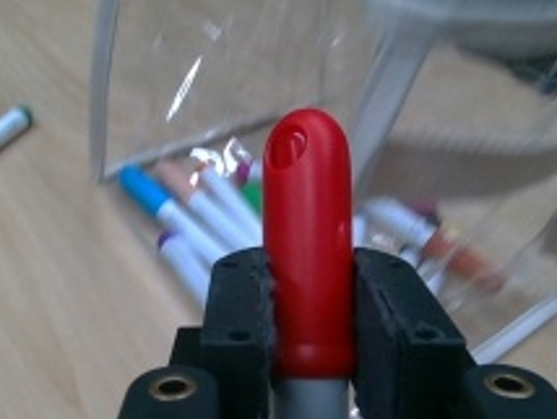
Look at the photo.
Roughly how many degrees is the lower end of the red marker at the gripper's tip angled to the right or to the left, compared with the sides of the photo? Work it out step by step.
Ends: lower (315, 379); upper (302, 110)
Result: 3 deg right
